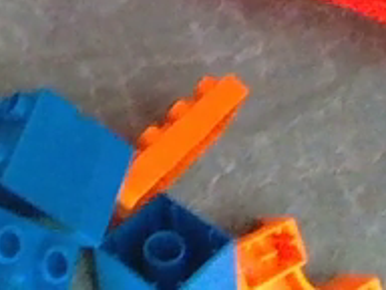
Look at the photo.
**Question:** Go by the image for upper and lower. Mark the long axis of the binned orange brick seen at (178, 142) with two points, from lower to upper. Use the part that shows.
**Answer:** (115, 207) and (239, 79)

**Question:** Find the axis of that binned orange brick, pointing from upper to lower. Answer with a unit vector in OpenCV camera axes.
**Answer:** x=-0.60, y=0.59, z=-0.54

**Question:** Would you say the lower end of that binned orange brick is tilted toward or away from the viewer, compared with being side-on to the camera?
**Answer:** Toward the viewer

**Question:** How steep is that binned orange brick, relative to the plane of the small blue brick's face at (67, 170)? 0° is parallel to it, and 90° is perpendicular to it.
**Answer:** 0 degrees

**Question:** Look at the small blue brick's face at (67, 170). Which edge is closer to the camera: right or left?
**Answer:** The left edge

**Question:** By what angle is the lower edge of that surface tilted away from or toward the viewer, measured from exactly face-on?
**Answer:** 2 degrees toward the viewer

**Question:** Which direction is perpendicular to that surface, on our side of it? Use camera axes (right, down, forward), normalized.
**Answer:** x=0.63, y=-0.08, z=-0.78

